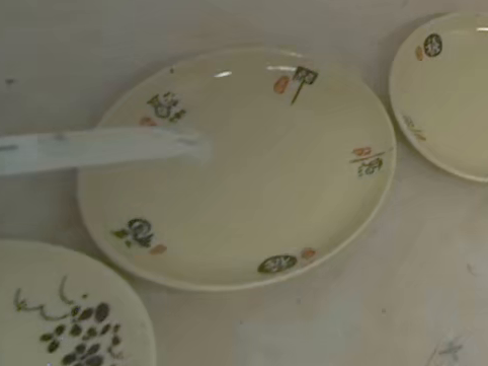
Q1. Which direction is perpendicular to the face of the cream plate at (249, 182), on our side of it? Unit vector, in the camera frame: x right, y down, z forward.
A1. (0.23, -0.49, -0.84)

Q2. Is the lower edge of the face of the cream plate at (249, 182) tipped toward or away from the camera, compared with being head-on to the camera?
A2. Toward.

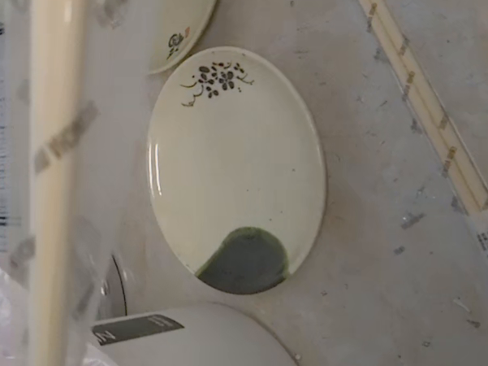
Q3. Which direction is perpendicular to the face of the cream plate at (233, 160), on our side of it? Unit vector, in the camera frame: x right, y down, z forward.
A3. (-0.64, 0.11, -0.76)

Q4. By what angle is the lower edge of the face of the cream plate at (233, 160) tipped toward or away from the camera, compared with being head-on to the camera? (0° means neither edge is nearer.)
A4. Away by 6 degrees.

